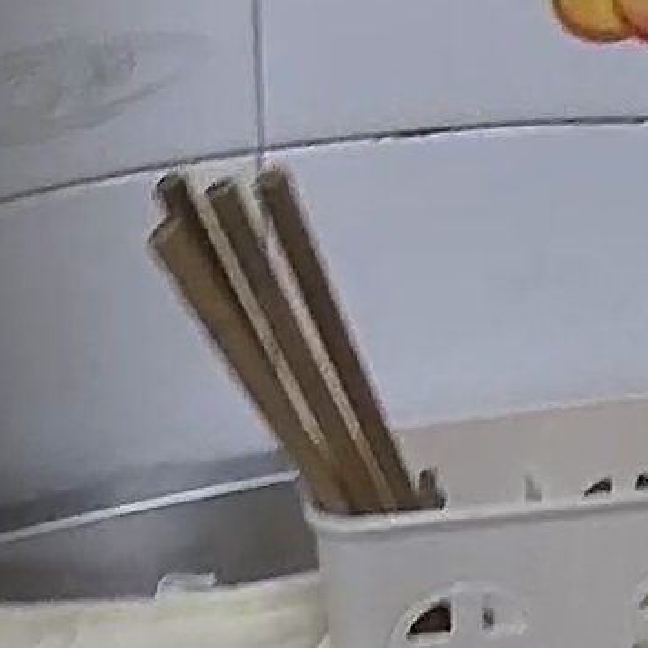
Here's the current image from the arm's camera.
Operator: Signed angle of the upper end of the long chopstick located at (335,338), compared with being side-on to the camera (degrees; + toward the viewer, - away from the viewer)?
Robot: 36
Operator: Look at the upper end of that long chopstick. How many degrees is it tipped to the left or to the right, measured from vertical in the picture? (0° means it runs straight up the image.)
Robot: 23 deg left.
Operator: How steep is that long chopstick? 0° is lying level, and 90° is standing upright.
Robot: 65 deg.
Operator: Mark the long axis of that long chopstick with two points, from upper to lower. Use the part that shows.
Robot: (266,166) and (410,510)
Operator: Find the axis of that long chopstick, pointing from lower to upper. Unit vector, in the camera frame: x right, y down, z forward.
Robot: [-0.33, -0.76, -0.56]
